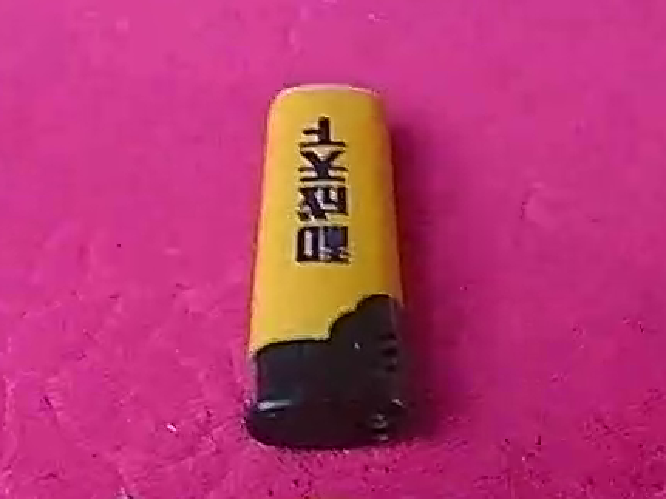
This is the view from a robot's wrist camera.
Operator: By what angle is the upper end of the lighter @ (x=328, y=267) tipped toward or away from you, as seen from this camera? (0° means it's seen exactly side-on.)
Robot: Away by 46°
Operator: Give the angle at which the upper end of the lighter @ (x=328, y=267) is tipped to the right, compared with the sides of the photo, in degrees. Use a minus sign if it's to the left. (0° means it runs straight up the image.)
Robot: -2
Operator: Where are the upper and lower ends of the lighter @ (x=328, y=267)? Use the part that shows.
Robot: (x=322, y=85) and (x=333, y=449)
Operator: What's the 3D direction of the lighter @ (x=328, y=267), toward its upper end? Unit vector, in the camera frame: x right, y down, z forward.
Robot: (-0.03, -0.71, 0.70)
